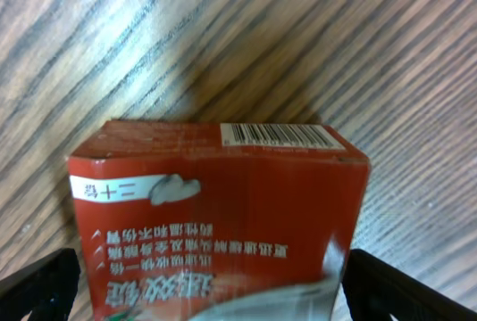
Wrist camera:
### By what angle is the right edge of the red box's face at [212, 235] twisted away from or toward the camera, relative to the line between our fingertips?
0°

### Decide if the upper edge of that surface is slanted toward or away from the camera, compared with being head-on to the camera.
toward

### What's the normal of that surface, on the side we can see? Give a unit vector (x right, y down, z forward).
(0.10, 0.32, -0.94)

